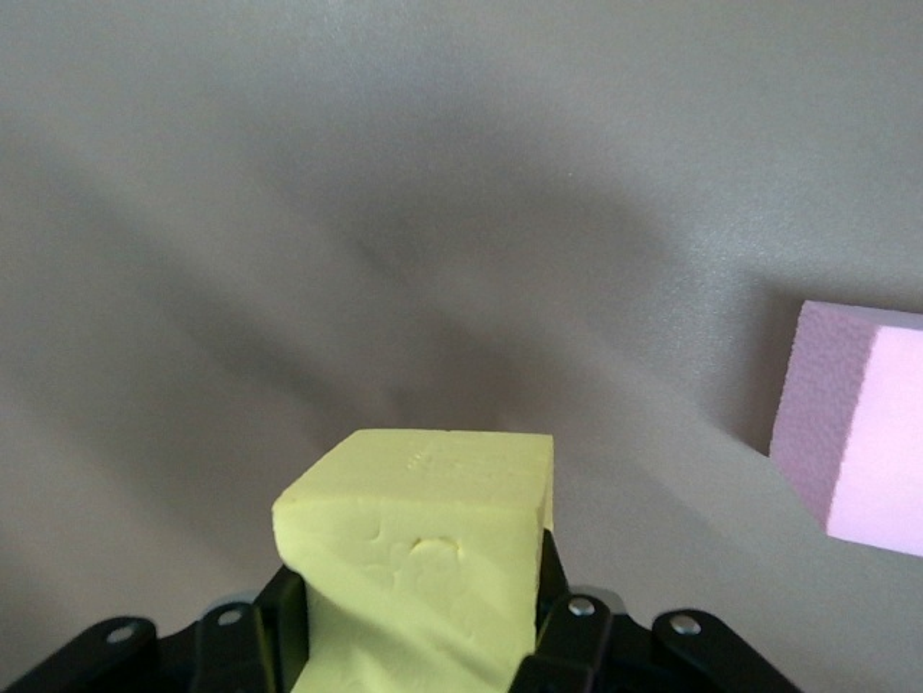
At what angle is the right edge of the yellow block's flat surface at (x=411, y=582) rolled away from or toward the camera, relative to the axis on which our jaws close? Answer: 10° toward the camera.
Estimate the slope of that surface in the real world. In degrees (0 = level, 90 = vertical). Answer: 5°.
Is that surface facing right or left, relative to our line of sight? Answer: Left.
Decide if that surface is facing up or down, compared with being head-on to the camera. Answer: Down.
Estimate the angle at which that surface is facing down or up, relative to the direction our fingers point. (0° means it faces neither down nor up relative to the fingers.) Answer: 2° down.
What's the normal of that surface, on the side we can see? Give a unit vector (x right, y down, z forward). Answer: (-0.17, 0.14, -0.98)
